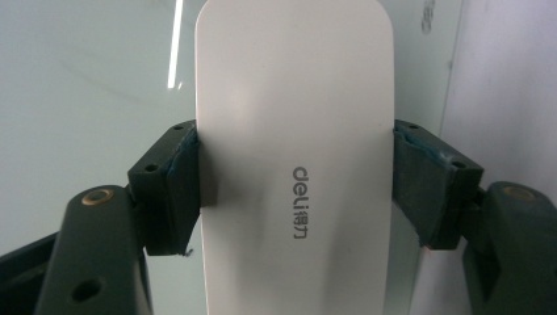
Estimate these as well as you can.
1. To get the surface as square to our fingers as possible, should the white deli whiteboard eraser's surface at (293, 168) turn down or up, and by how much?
turn it 11° down
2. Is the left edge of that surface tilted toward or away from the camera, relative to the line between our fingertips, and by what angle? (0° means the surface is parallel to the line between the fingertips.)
1° toward
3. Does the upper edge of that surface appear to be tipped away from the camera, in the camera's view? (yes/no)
no
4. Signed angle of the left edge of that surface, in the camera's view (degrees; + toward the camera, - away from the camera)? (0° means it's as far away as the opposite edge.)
4
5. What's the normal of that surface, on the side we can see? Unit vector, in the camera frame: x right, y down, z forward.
x=0.01, y=0.11, z=-0.99
